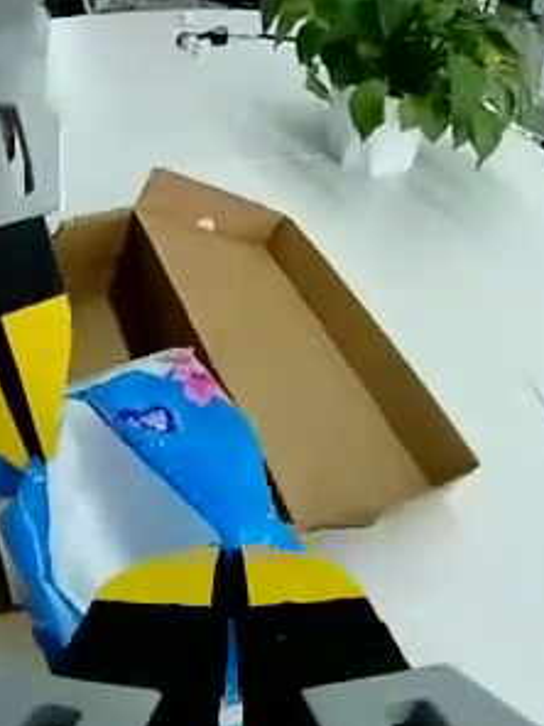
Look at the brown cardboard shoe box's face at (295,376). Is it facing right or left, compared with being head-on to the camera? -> right
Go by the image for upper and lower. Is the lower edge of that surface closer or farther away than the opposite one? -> closer
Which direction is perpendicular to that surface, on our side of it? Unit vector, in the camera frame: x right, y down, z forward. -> [0.57, -0.69, -0.45]
